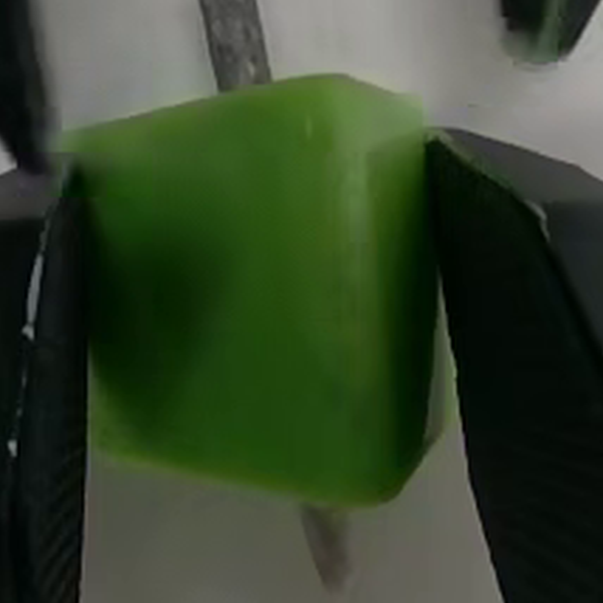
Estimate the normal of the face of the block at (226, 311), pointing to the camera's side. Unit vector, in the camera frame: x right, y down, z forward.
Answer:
[-0.55, 0.11, -0.83]
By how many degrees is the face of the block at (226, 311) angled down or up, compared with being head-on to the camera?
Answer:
8 deg down.
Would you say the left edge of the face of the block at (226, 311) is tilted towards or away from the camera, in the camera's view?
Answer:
Away.
